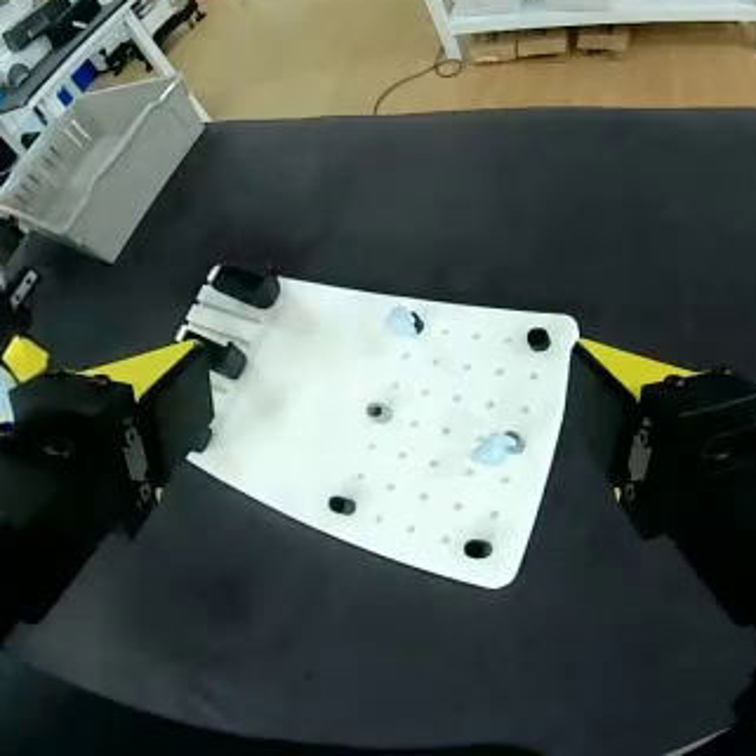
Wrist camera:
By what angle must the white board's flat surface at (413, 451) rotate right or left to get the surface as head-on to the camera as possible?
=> Turn it right by 21°
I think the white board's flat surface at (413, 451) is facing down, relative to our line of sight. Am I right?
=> No
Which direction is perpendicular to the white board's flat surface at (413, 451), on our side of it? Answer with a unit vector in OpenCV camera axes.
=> x=-0.40, y=-0.33, z=-0.85
